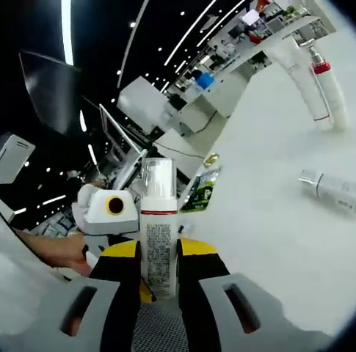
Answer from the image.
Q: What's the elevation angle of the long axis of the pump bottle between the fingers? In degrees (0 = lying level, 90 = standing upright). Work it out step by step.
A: Ends: lower column 160, row 299; upper column 158, row 157
Axis, upper to lower (right, down, forward): (0.02, 1.00, -0.02)
Up: (-0.70, -0.64, -0.32)
Result: 40°
